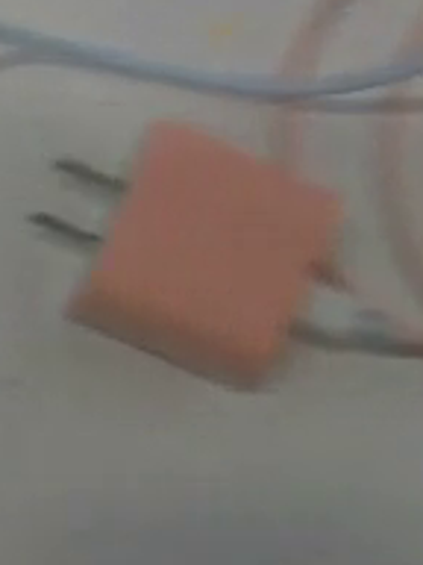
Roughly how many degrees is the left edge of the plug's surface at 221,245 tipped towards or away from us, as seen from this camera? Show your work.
Normal (right, down, forward): (0.25, -0.15, -0.96)
Result: towards by 15°

